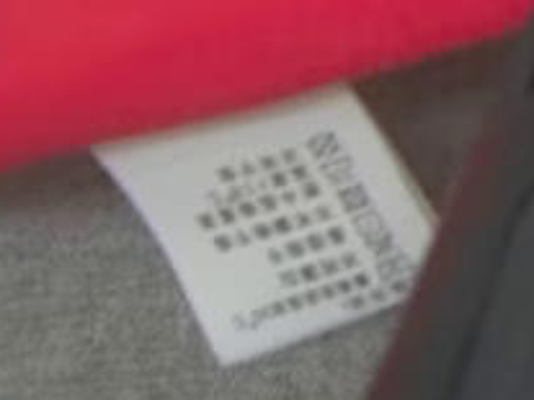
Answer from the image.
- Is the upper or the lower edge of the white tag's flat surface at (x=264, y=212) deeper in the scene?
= the lower edge
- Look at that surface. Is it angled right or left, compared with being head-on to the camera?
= left
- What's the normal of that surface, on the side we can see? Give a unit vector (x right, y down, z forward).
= [-0.49, 0.24, -0.84]
